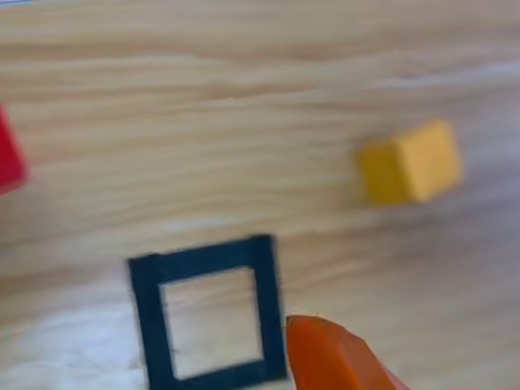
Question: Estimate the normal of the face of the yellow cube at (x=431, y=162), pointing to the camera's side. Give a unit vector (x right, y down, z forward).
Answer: x=0.48, y=-0.08, z=-0.87

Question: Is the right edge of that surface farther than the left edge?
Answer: Yes.

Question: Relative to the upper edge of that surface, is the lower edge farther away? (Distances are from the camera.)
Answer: No.

